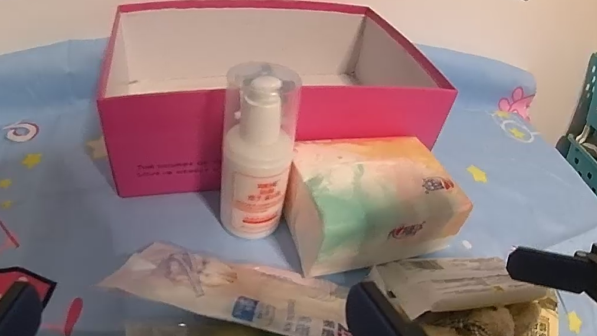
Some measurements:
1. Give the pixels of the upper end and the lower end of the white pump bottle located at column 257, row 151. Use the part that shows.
column 266, row 63 and column 246, row 239
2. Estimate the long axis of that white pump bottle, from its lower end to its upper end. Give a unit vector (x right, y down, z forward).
(0.16, -0.88, -0.46)
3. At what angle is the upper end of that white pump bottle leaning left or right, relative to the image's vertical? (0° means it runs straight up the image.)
right by 6°
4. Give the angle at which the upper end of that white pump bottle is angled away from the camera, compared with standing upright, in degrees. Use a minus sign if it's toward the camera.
11
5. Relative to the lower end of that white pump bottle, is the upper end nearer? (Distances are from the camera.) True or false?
true
